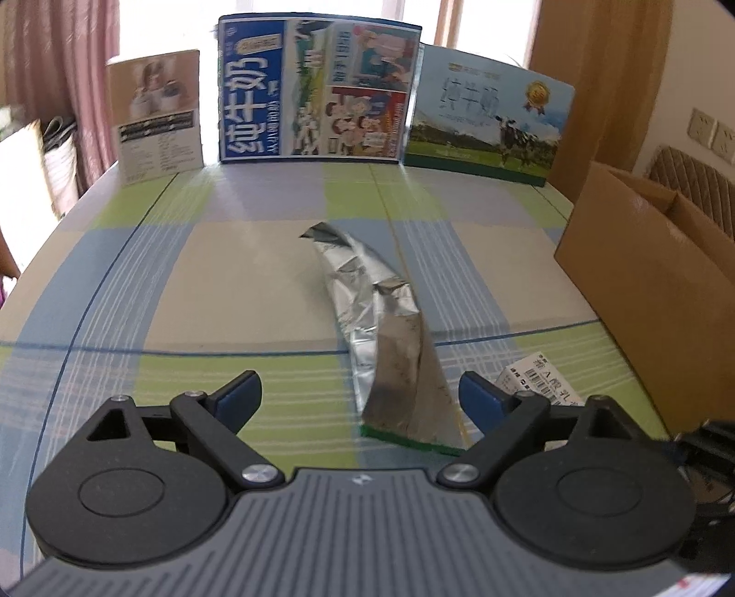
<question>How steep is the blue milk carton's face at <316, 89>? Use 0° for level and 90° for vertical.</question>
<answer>90 deg.</answer>
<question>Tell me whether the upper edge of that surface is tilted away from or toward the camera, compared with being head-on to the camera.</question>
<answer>Toward the camera.</answer>
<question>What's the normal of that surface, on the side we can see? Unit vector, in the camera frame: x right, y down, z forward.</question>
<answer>(0.20, 0.69, -0.69)</answer>
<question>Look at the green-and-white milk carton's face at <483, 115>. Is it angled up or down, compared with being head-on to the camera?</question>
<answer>Down.</answer>
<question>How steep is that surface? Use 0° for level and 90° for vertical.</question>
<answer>88 deg.</answer>
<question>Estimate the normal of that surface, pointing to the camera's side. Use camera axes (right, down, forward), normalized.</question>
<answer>(0.07, 0.67, -0.74)</answer>
